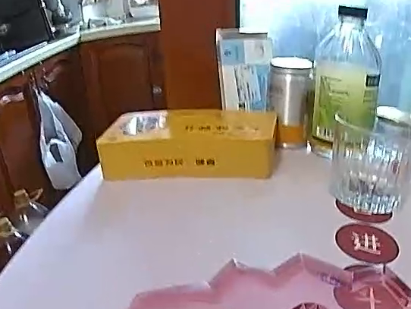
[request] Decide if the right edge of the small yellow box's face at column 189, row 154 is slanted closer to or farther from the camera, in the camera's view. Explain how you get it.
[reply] Normal (right, down, forward): [-0.16, 0.20, -0.97]
Result: Closer.
